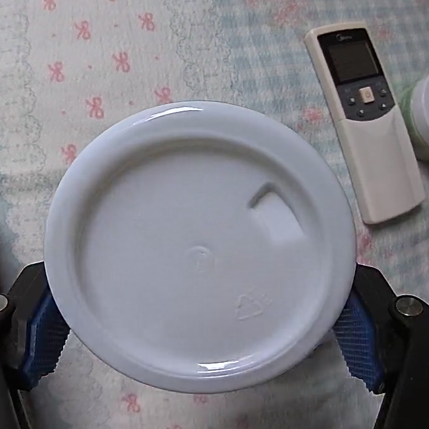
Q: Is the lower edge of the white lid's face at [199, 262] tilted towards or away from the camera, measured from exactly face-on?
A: away from the camera
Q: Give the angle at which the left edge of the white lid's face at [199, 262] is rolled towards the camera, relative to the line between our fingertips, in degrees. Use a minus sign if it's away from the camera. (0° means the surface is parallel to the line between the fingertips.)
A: -1
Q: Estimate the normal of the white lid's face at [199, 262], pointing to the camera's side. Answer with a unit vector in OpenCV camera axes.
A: x=0.03, y=0.14, z=-0.99
